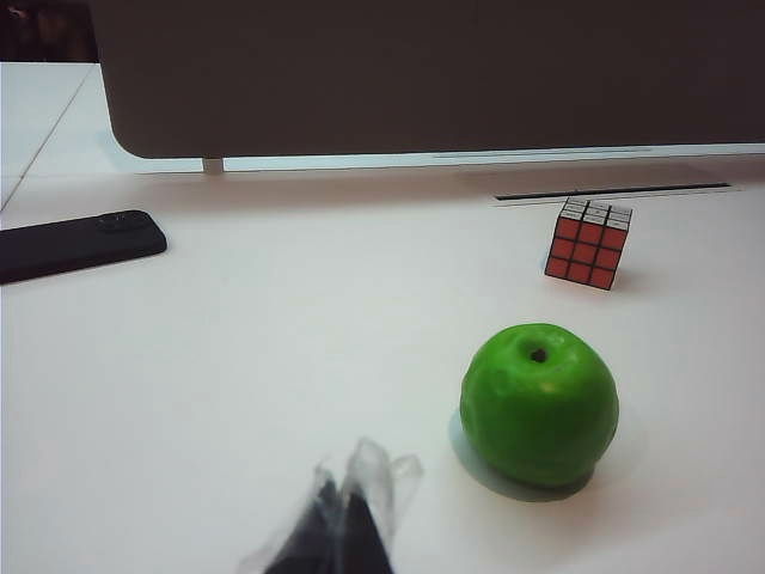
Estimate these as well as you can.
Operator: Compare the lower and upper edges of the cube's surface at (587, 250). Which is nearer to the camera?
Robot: the upper edge
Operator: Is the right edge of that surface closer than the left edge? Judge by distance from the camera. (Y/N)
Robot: Y
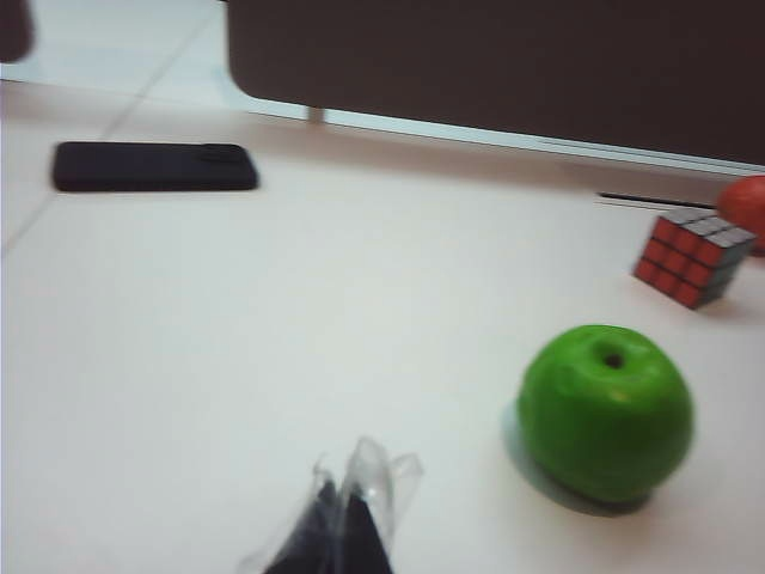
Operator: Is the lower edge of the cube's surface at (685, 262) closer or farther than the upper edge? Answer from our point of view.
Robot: farther
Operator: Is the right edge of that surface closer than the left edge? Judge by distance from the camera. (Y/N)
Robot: Y
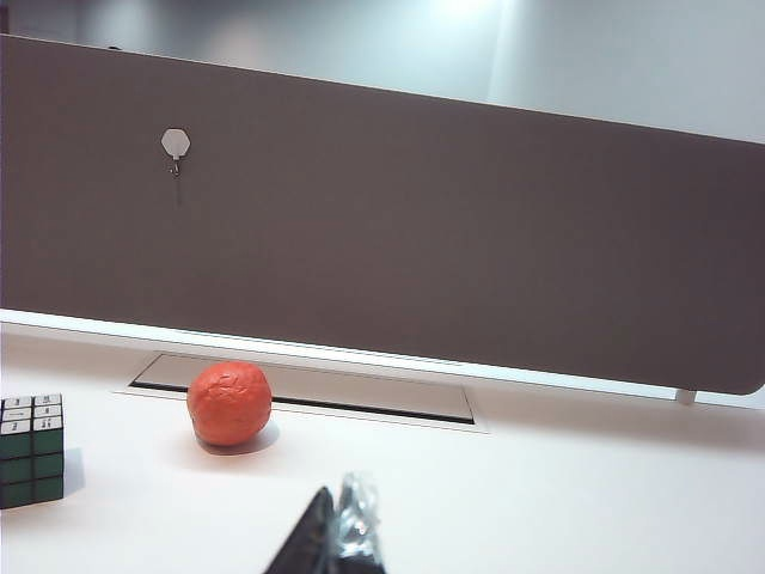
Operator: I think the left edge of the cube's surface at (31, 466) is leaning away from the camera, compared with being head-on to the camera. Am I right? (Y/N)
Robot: N
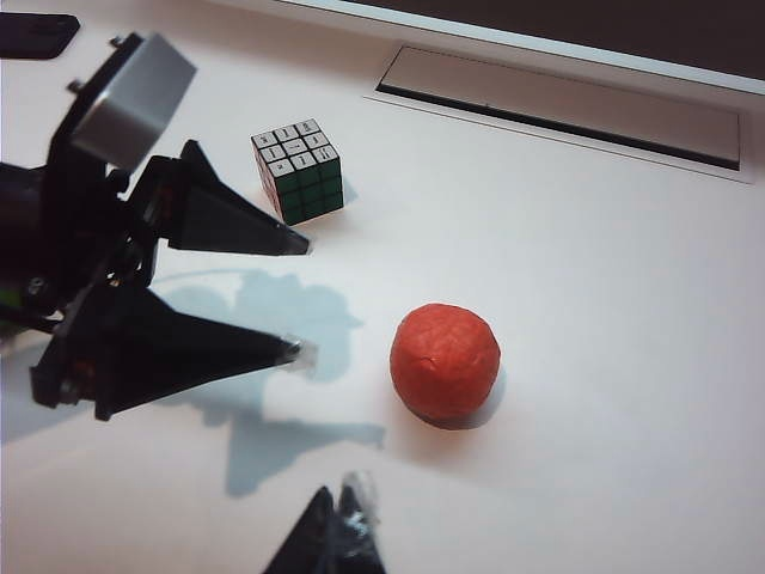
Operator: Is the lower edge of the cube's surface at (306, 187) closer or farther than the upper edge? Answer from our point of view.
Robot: farther
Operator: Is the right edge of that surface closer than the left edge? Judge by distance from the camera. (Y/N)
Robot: N
